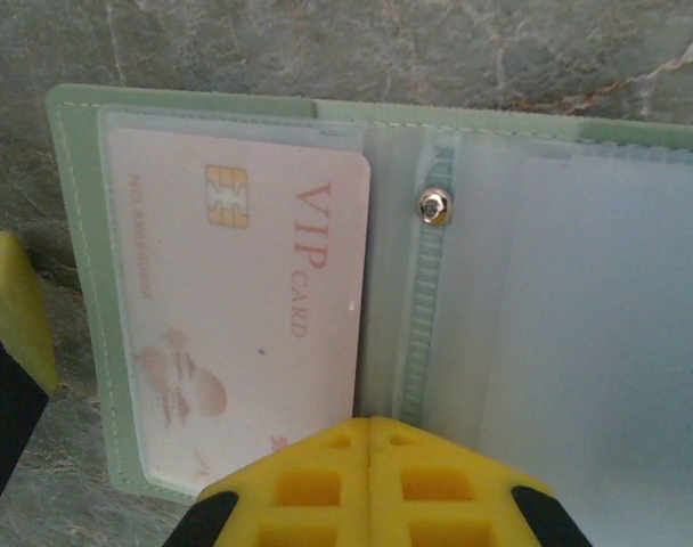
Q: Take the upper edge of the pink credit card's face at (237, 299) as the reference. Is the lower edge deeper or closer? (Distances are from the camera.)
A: Deeper.
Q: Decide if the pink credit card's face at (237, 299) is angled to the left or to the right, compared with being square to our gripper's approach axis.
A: To the left.
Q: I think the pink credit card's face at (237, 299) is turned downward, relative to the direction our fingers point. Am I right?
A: Nope.
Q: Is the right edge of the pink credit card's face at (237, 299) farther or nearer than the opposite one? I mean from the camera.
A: Nearer.
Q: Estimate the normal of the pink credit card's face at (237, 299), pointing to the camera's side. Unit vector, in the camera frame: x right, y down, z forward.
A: x=-0.38, y=0.29, z=-0.88
